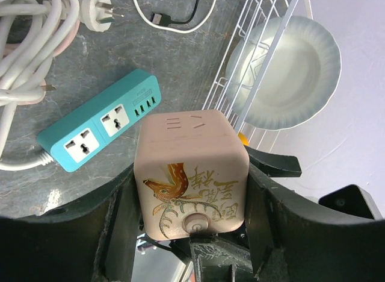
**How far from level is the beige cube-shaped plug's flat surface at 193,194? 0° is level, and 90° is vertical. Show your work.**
Normal (right, down, forward): x=0.09, y=0.46, z=-0.88
Up: x=0.76, y=0.43, z=-0.48
Result: 46 deg.

